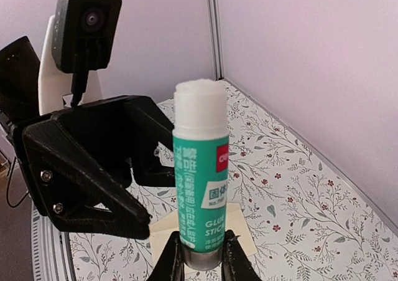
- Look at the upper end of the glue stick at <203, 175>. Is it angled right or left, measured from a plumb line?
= Right.
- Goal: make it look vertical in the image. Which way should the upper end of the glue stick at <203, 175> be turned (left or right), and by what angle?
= 0 degrees.
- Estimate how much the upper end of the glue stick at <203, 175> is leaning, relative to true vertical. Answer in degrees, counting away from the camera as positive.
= 29
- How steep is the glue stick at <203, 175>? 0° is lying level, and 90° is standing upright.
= 59 degrees.
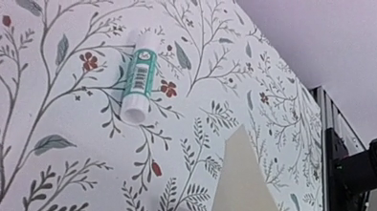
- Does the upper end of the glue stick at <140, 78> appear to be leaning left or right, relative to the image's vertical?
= Right.
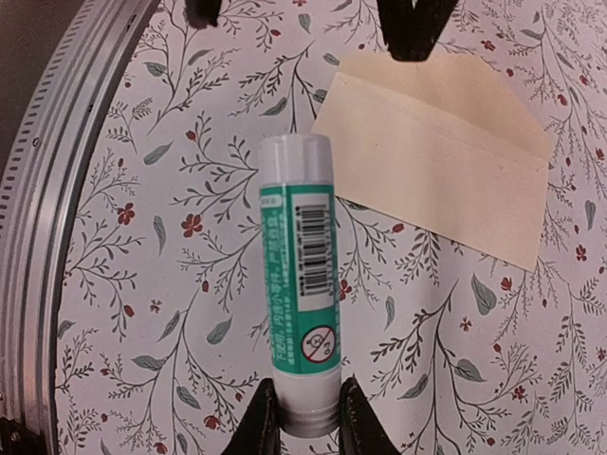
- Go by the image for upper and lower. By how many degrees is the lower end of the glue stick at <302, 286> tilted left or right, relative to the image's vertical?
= 2 degrees right.
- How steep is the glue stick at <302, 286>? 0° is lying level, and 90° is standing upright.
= 13 degrees.
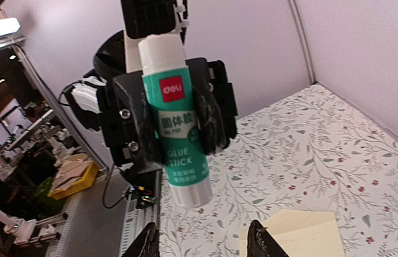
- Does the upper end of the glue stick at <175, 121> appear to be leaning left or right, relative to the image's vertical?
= Left.
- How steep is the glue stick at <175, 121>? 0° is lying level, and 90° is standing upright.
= 67 degrees.
